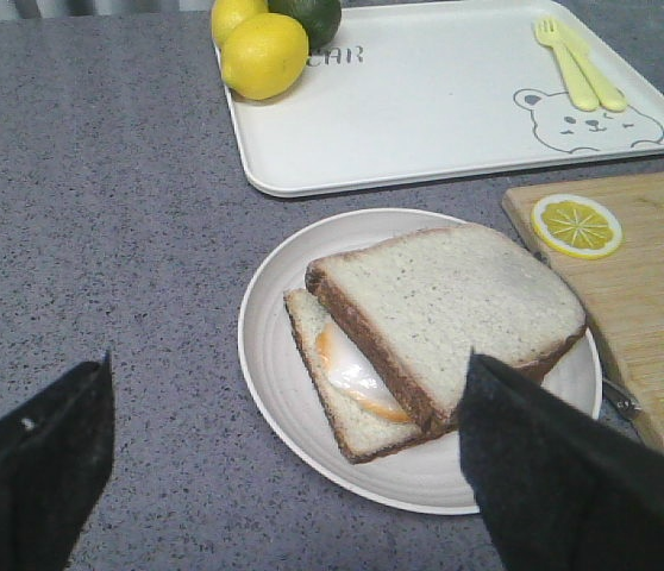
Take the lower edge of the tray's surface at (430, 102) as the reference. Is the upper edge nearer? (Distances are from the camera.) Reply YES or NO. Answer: NO
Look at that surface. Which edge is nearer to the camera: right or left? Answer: left
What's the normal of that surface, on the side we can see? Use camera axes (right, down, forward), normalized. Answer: [0.08, -0.62, -0.78]
